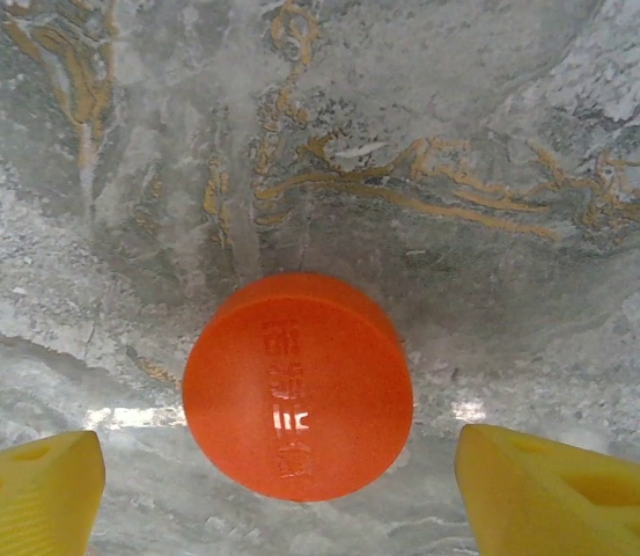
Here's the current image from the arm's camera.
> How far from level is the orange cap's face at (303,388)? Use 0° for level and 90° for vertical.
2°
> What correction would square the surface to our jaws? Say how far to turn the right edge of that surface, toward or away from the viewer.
turn it away from the viewer by 7°
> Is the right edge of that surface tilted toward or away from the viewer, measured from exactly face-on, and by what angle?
toward the viewer by 4°
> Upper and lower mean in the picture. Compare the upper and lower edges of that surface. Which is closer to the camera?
the upper edge
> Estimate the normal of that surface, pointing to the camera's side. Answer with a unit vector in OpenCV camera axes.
[-0.03, 0.24, -0.97]
